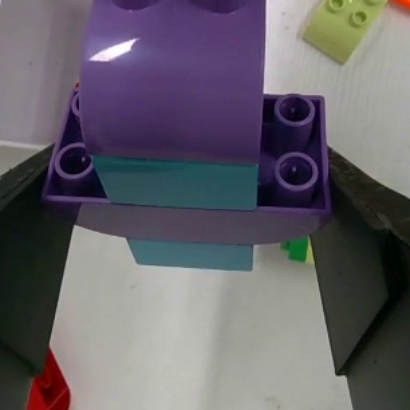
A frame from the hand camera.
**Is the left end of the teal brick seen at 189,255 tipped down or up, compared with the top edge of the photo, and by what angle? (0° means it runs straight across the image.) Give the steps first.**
Ends: left 126,251; right 252,259
Result: 3 degrees up

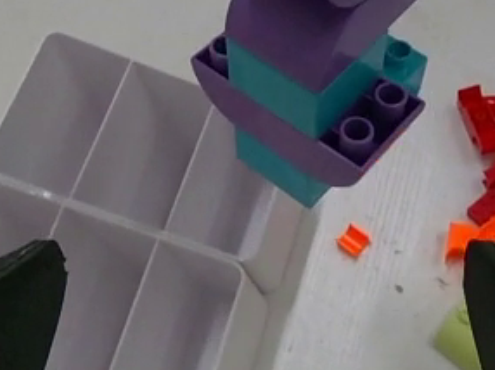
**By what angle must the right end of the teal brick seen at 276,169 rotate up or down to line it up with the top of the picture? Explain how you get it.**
Ends: right 320,201; left 232,138
Result: Turn it 36 degrees up

